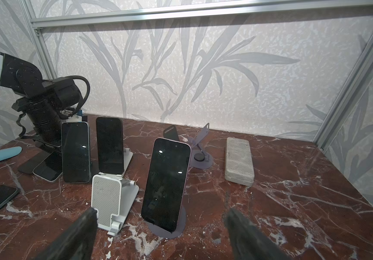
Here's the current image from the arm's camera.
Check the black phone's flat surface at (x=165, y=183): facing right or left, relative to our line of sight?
Left
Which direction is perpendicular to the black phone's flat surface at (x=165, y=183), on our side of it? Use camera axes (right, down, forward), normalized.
[-0.16, -0.09, -0.98]
